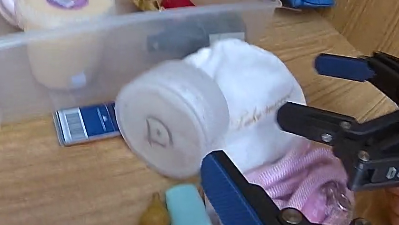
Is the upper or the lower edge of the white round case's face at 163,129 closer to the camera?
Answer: upper
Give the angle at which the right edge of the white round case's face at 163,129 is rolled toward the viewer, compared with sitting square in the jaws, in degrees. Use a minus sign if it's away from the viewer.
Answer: 46
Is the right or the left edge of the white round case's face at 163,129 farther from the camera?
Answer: left
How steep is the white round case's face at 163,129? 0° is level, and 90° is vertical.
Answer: 87°
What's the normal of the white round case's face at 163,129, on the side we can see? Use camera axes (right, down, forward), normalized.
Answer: (-0.46, 0.50, -0.73)
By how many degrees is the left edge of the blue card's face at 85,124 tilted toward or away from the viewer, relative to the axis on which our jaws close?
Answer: toward by 2°
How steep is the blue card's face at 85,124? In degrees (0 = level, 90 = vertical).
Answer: 3°
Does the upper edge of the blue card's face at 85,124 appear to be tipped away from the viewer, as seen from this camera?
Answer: yes
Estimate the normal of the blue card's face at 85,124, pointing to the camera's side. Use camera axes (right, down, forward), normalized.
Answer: (0.34, -0.58, -0.74)
